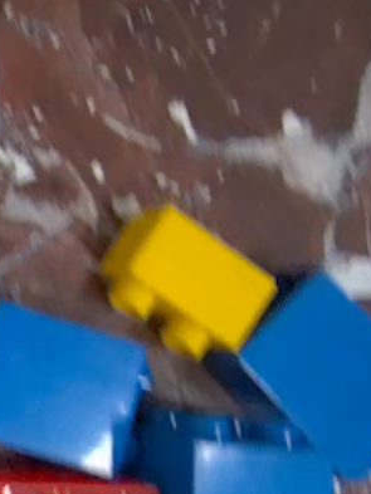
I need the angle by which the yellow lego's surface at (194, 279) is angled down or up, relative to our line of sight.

Up by 1°

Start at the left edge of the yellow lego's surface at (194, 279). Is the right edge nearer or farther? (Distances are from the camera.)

Farther

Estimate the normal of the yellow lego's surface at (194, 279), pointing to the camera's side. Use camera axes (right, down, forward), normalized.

[0.53, -0.04, -0.85]

